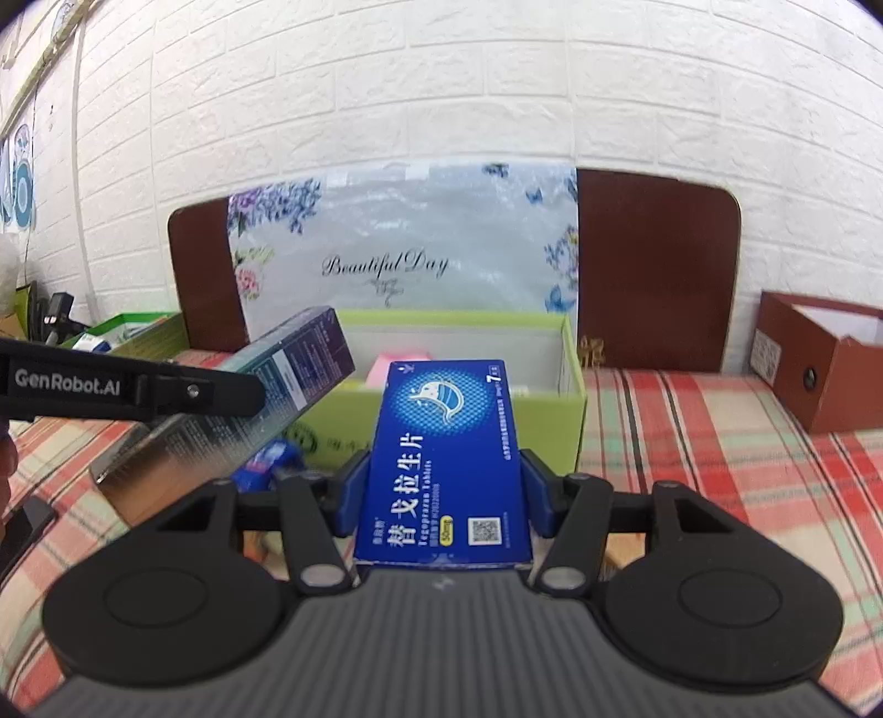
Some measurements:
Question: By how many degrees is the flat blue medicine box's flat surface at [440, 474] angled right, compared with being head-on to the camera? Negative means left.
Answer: -3

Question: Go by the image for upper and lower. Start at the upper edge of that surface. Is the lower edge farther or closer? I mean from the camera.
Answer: closer

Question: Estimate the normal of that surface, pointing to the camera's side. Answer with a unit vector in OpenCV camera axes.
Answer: [-0.03, -0.80, -0.60]

